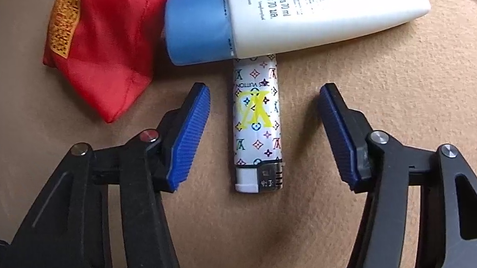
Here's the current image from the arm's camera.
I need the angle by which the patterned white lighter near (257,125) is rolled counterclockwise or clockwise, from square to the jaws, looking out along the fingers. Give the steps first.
Ends: upper (255,56); lower (259,193)
Axis, lower to upper (right, down, forward): [-0.01, -1.00, -0.01]
Fingers: [0.09, -0.65, 0.76]
Result: 2° counterclockwise

